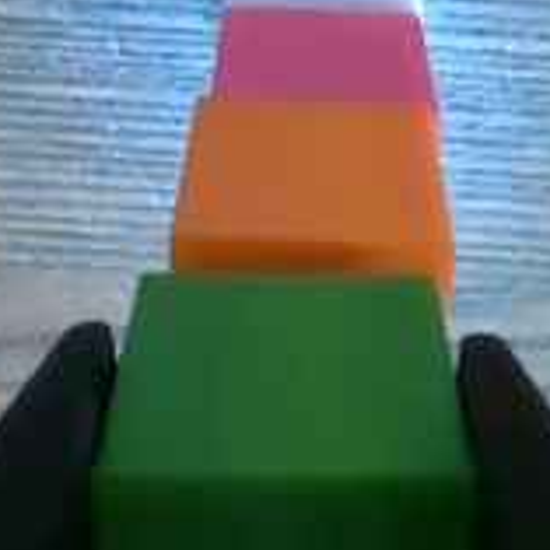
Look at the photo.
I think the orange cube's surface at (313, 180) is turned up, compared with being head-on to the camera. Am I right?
Yes.
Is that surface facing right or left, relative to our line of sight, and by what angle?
4° right.
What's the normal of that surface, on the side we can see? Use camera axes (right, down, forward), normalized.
x=0.02, y=-0.76, z=-0.65
